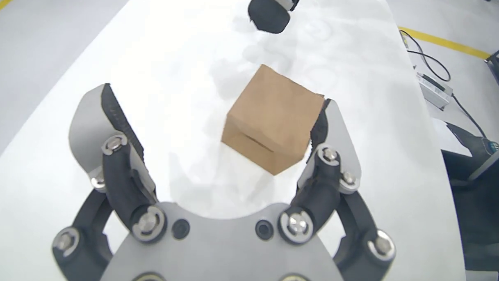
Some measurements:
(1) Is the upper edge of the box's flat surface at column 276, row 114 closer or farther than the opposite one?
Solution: Farther.
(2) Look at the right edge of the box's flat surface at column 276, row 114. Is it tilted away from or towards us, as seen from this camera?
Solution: Away.
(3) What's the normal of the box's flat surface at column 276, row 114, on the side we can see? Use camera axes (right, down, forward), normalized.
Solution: x=0.23, y=-0.26, z=-0.94
